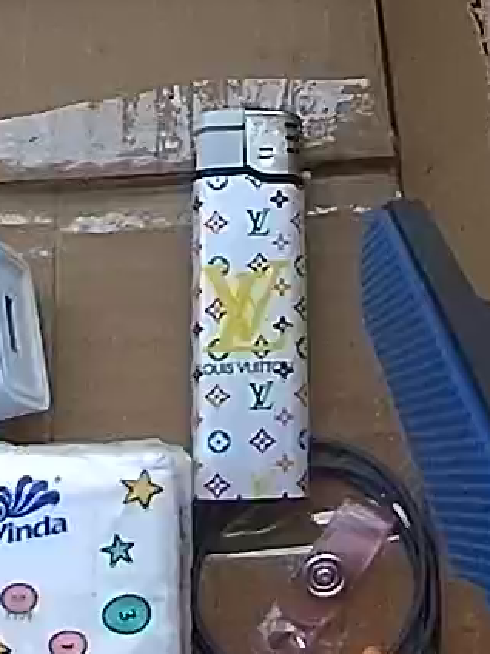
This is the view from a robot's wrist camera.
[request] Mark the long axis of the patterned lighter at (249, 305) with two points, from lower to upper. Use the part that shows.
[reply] (254, 501) and (240, 108)
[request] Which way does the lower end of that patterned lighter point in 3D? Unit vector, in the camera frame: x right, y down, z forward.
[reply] x=0.04, y=0.99, z=-0.16
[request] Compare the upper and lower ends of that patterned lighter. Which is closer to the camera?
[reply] The lower end.
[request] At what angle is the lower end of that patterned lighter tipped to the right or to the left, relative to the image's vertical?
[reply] 2 degrees to the right.
